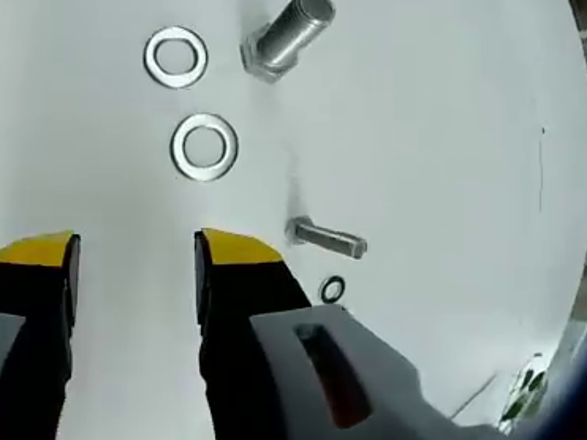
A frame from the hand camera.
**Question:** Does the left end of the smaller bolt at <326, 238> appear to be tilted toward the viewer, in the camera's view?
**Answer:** no

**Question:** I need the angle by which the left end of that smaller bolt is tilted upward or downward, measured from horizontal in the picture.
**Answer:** 18° upward

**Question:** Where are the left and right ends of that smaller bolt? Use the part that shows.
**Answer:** <286, 225> and <366, 251>

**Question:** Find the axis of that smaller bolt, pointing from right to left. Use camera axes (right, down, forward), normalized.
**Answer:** (-0.44, -0.14, 0.89)

